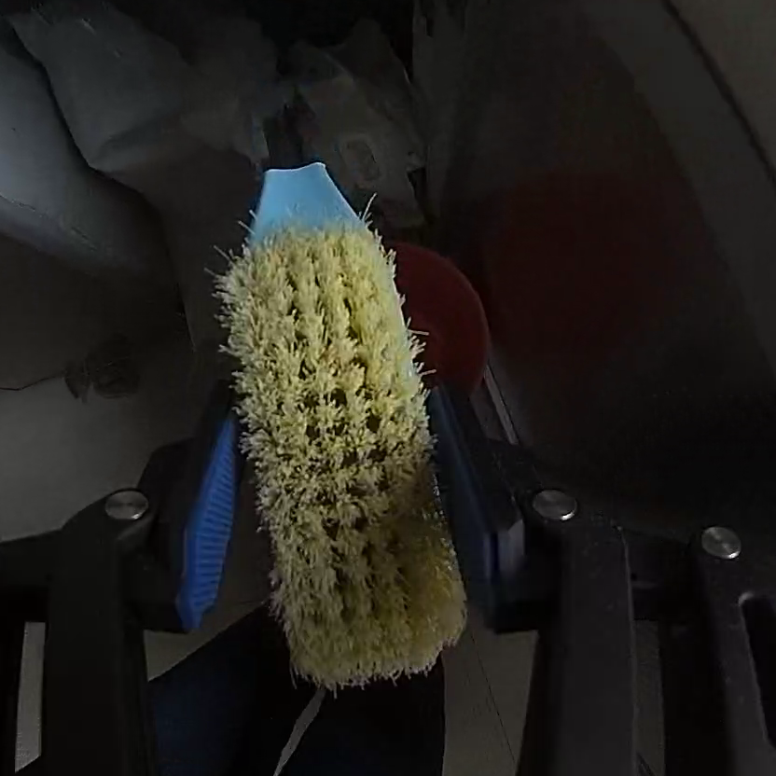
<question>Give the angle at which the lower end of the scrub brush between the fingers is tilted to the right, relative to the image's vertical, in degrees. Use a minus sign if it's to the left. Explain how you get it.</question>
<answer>Ends: lower (382, 681); upper (300, 179)
Result: 9</answer>
